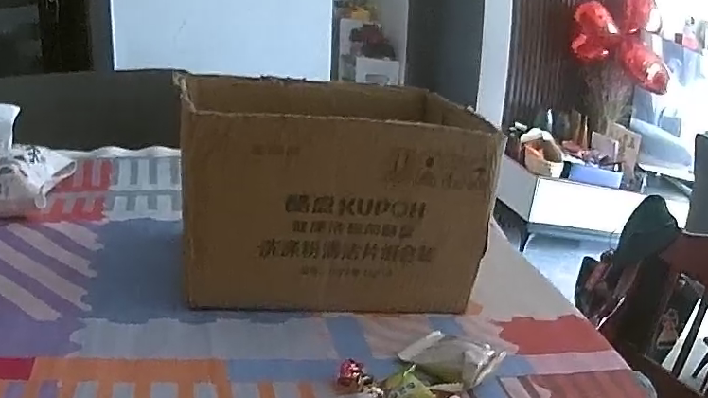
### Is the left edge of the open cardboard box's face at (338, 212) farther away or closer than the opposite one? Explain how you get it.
Normal (right, down, forward): x=0.26, y=0.39, z=-0.88
Result: closer

